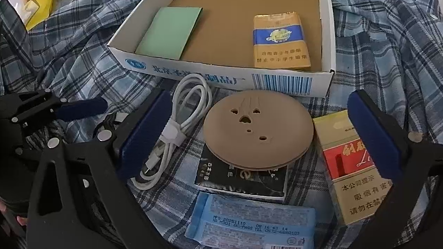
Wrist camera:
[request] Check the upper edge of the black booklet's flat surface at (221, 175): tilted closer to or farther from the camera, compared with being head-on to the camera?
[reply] Farther.
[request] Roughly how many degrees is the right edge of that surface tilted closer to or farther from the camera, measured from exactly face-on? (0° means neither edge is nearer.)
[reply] 16° closer.
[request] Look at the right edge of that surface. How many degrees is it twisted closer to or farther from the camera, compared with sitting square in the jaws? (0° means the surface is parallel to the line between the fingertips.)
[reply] 8° closer.
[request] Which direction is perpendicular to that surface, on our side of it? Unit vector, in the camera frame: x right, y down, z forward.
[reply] (-0.26, -0.40, -0.88)
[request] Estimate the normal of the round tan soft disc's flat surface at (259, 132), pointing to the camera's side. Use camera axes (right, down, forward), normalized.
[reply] (-0.13, -0.64, -0.76)
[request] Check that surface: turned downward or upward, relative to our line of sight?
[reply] Up.
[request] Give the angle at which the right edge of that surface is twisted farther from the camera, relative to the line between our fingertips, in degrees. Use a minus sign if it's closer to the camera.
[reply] -2
